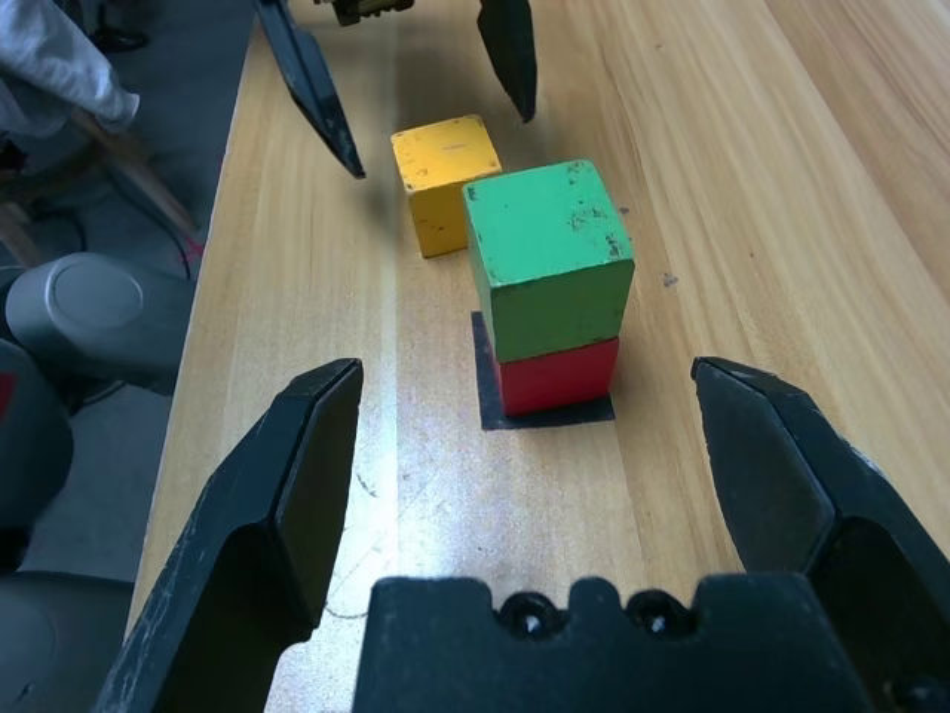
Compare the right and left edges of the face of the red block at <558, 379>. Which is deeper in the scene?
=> Right
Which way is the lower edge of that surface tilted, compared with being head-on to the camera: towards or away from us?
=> Away
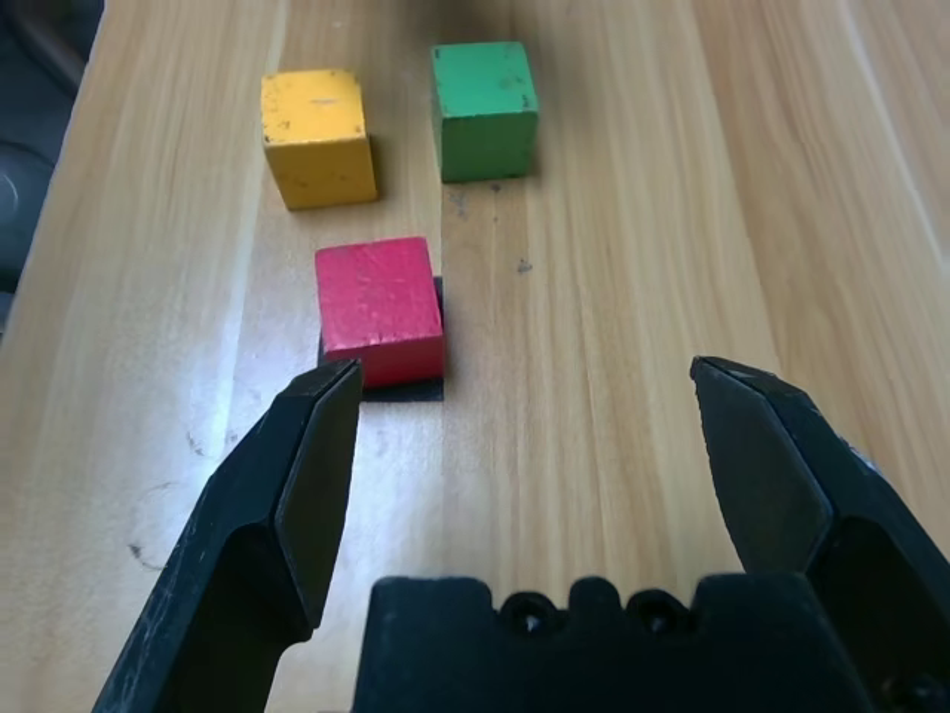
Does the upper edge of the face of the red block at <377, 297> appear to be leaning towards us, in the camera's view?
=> No
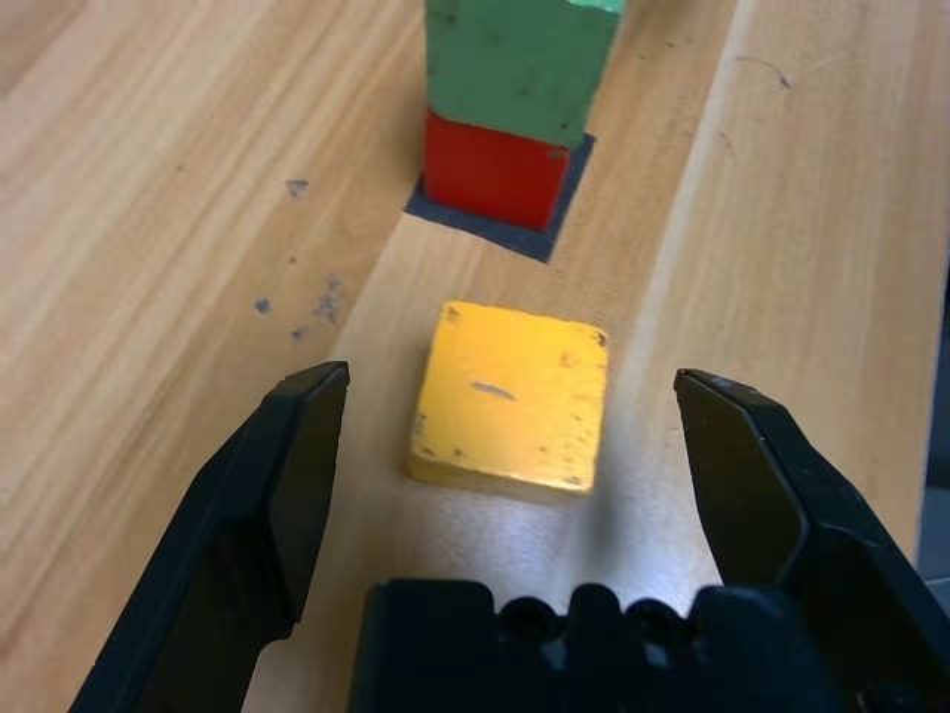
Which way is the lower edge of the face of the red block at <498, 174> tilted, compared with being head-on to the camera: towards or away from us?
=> Away
